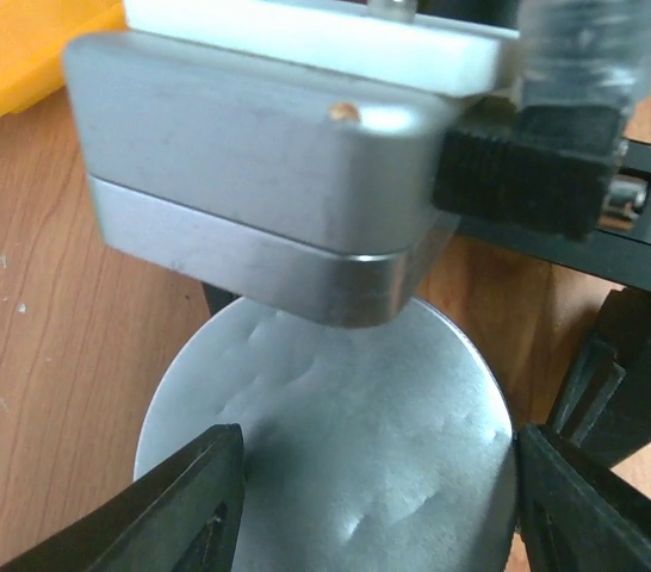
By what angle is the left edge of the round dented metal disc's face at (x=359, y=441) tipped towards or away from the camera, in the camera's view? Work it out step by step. Normal (right, down, forward): (-0.24, -0.30, -0.93)
Result: away from the camera by 10 degrees
